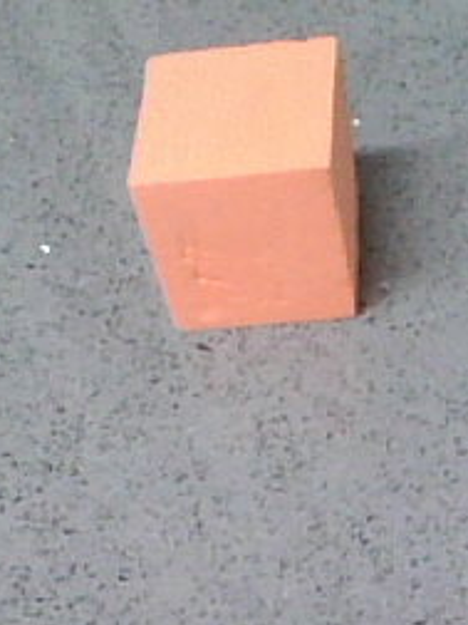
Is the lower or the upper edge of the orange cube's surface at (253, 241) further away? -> The lower edge.
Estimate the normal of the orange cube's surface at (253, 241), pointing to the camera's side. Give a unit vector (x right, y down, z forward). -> x=-0.05, y=0.73, z=-0.68
